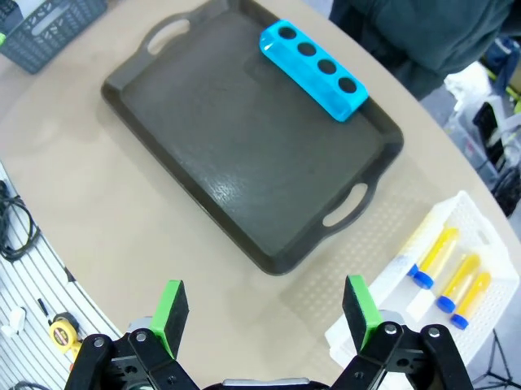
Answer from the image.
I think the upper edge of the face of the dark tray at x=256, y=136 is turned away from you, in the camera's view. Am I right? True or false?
True
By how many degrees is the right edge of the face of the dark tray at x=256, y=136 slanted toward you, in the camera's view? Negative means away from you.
-3
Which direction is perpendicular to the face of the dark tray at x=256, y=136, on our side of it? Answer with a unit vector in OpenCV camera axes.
[0.05, -0.13, -0.99]
